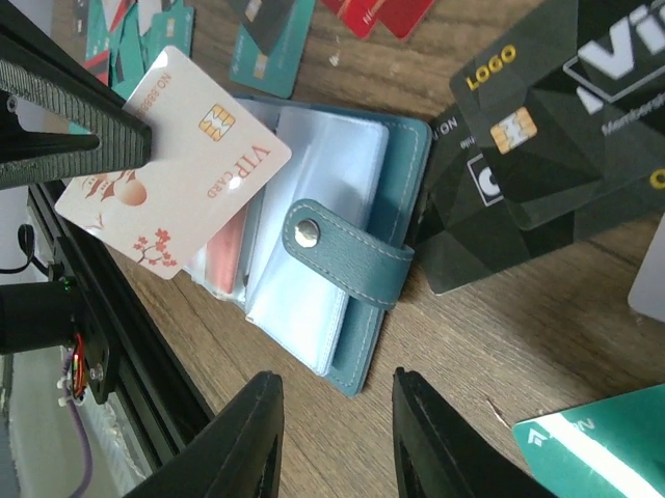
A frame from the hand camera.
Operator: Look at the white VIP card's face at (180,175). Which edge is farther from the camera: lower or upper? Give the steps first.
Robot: Normal (right, down, forward): x=-0.09, y=0.52, z=-0.85
Result: Lower
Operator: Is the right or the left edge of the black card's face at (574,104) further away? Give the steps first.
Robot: Normal (right, down, forward): x=-0.70, y=0.03, z=-0.72
Result: Left
